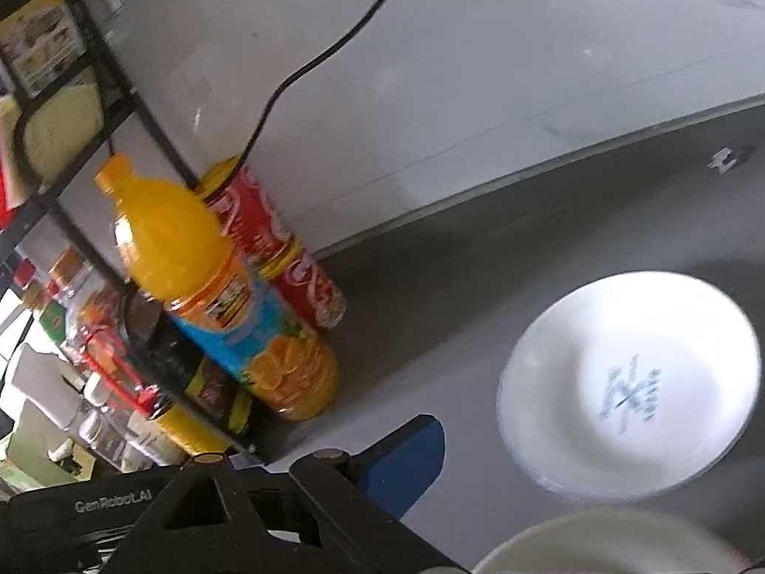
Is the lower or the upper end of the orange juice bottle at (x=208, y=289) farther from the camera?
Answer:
the lower end
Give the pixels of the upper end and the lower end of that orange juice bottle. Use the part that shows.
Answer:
(x=106, y=162) and (x=325, y=406)
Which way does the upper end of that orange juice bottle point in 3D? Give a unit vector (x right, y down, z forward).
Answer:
[-0.55, -0.68, -0.49]
